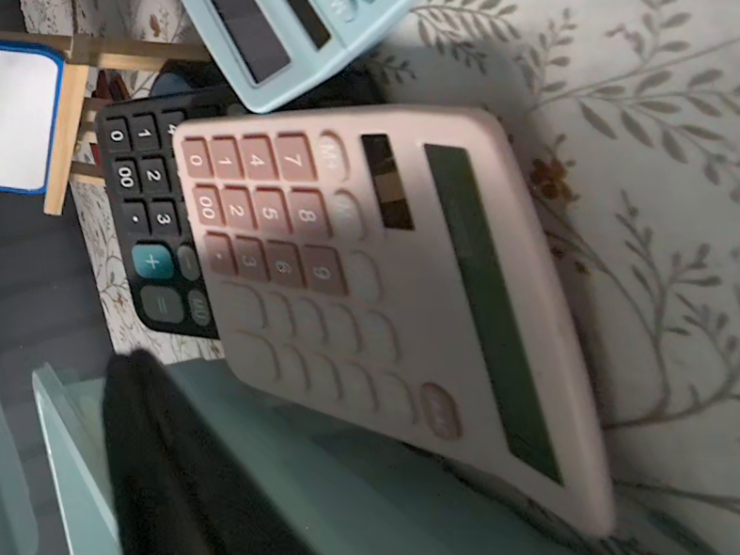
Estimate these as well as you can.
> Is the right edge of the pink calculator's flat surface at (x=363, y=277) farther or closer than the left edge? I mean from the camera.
closer
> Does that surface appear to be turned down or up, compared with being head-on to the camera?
down
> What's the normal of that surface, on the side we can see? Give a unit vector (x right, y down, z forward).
[-0.53, 0.37, -0.76]
